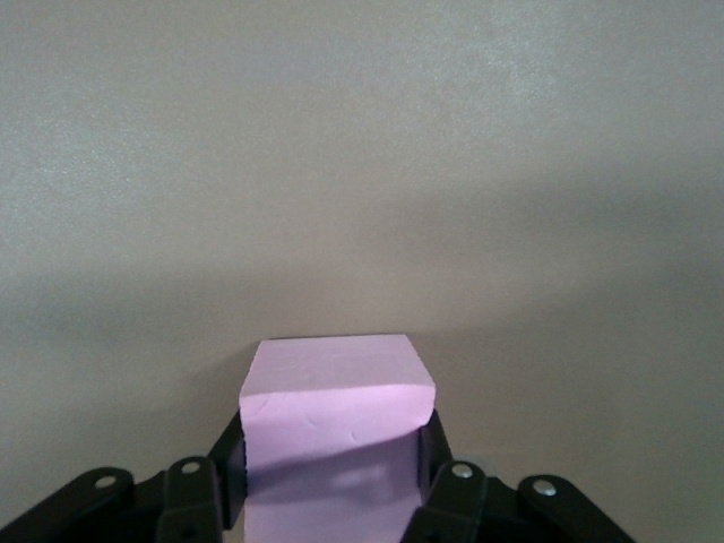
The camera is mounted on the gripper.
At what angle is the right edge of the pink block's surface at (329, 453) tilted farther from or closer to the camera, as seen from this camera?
farther by 6 deg
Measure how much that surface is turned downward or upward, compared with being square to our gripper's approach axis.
down by 6 deg
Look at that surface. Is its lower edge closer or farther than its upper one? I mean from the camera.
farther
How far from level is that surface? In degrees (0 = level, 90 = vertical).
4 deg
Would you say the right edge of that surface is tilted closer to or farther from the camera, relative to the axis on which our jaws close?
farther
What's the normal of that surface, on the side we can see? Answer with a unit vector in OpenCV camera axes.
[0.15, 0.18, -0.97]
